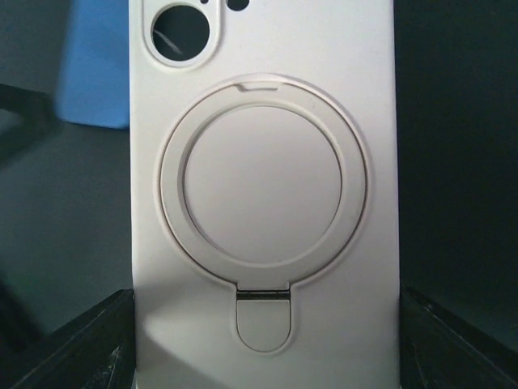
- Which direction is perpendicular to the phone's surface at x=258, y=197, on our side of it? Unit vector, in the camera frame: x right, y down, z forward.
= x=0.01, y=-0.02, z=-1.00
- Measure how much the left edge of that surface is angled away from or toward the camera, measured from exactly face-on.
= 0 degrees.
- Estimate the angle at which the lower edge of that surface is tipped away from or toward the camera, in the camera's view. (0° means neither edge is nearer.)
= 0 degrees.
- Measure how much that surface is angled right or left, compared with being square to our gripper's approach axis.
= 1 degree right.
